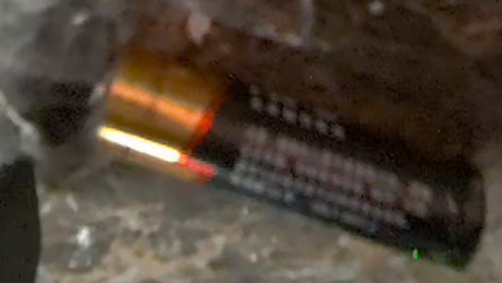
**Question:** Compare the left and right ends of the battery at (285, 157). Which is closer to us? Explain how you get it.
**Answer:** Ends: left (101, 89); right (481, 229)
Axis, right to left (right, down, forward): [-0.93, -0.30, -0.21]
Result: The left end.

